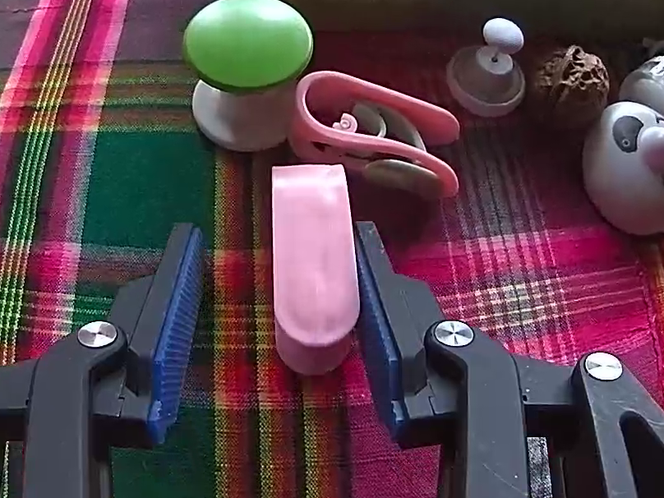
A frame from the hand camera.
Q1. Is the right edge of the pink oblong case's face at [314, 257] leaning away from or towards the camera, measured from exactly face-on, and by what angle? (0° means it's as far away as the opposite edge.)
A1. away from the camera by 4°

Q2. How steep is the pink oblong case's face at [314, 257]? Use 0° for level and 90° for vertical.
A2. 1°

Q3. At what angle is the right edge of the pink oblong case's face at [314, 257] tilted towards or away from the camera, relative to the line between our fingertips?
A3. towards the camera by 1°

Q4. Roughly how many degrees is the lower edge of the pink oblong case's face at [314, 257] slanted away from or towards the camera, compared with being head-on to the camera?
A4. towards the camera by 19°

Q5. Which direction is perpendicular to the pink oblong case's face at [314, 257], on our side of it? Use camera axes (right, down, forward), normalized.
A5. (0.09, -0.34, -0.94)

